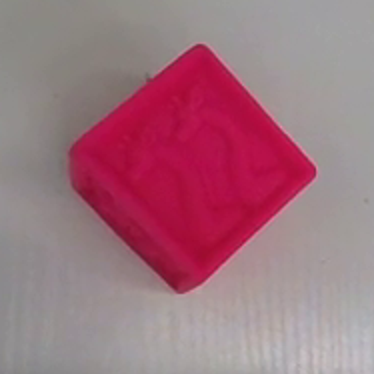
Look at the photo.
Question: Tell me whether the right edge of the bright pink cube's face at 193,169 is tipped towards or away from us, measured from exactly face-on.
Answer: Away.

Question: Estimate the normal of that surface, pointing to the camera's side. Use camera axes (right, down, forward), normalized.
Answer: (0.14, -0.18, -0.97)

